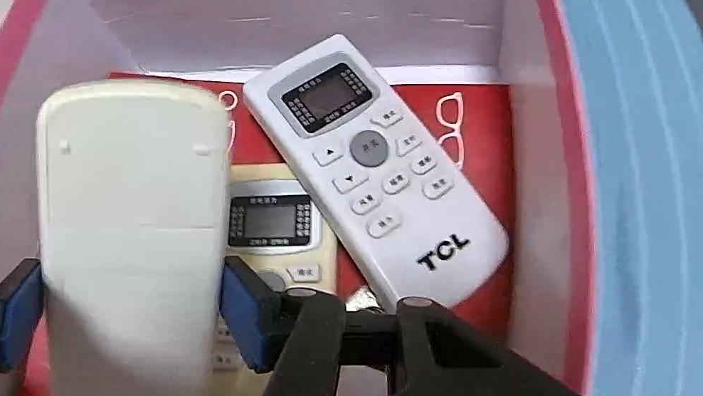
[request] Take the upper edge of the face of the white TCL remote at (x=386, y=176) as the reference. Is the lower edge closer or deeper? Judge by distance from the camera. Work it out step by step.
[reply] Normal (right, down, forward): [0.03, -0.37, -0.93]
Result: closer
